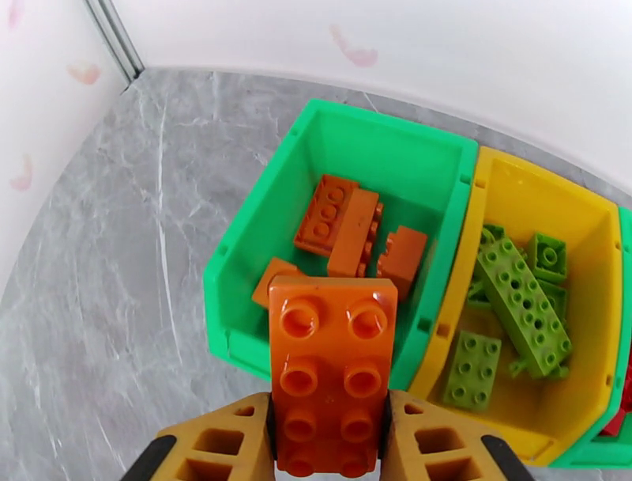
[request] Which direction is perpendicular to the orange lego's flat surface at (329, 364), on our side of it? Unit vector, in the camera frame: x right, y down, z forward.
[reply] x=-0.02, y=0.01, z=-1.00
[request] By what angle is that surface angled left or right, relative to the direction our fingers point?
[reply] 0 degrees
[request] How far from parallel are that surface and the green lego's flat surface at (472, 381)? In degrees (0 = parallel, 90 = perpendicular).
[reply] 26 degrees
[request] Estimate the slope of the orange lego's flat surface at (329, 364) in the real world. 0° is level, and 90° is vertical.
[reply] 27 degrees
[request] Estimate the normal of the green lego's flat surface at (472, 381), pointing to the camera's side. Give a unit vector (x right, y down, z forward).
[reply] x=-0.11, y=-0.43, z=-0.90
